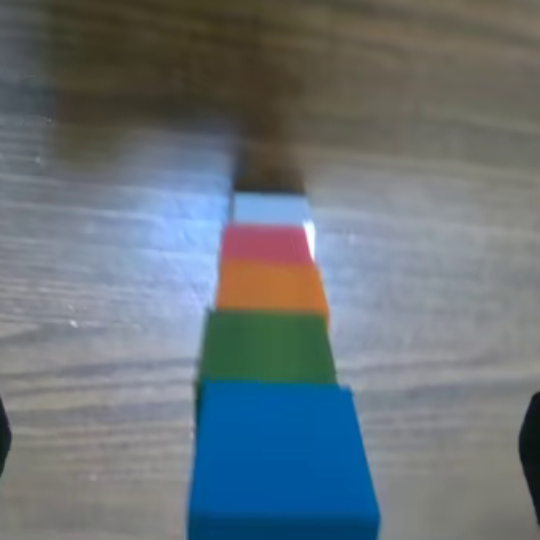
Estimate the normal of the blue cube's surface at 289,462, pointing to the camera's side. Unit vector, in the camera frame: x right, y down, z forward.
(0.01, -0.84, -0.53)
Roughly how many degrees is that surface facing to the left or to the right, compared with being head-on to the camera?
3° to the right
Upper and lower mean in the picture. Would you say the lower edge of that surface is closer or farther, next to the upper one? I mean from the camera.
closer
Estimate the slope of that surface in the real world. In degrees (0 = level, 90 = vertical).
83°
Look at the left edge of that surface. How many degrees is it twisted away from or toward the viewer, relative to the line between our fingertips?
1° away from the viewer
